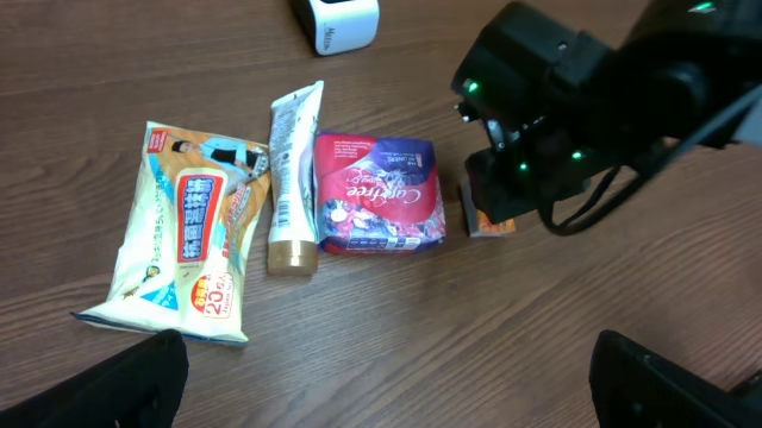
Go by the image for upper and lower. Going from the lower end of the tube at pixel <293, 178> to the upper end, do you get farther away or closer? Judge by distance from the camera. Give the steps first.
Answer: Ends: upper <295, 78>; lower <291, 274>
Axis, lower to upper (right, down, forward): [-0.07, -0.92, 0.38]
Result: farther away
